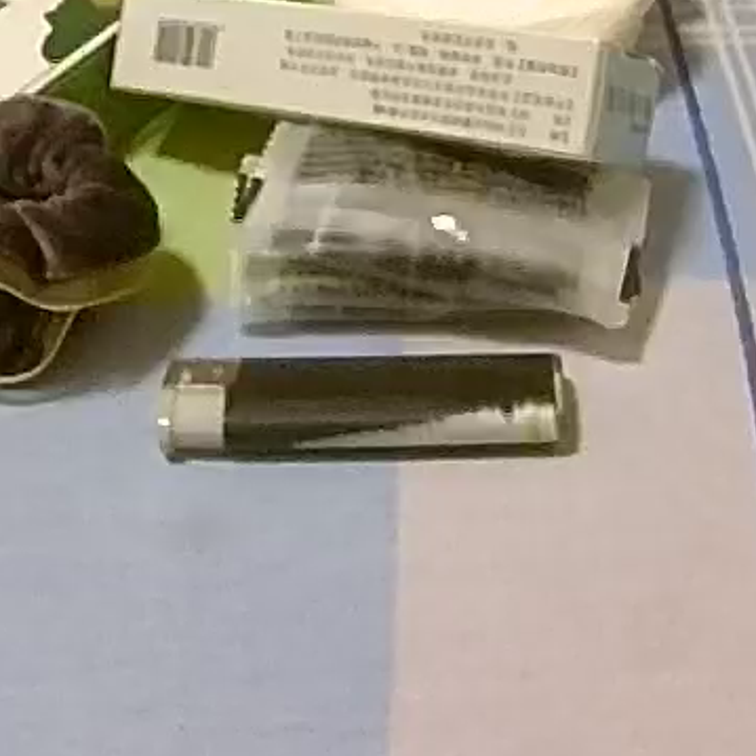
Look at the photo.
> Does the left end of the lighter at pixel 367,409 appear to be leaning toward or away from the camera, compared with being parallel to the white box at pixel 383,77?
toward
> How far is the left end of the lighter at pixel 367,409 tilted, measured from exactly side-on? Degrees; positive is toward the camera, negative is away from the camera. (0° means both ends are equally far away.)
-4
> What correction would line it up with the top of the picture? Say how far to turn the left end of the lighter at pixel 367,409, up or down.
turn it up by 1°
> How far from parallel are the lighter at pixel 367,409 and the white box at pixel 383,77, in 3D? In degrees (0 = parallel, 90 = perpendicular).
26°
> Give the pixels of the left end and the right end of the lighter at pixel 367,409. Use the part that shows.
156,411 and 577,405
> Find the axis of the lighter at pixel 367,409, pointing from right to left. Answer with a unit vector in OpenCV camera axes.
(-1.00, 0.02, 0.07)
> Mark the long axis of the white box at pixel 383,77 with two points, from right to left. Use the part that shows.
655,122 and 111,35
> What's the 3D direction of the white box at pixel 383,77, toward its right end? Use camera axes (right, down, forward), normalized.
(0.87, 0.23, -0.43)
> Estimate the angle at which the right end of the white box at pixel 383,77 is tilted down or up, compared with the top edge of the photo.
down by 9°
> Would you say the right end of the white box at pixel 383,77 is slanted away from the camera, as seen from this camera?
no
